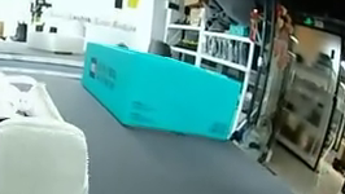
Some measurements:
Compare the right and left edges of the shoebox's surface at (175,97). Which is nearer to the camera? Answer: Left
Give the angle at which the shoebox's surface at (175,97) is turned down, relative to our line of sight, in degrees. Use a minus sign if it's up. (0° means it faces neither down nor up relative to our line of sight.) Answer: 18
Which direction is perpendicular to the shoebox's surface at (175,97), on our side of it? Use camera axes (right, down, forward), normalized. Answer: [0.50, 0.27, -0.82]
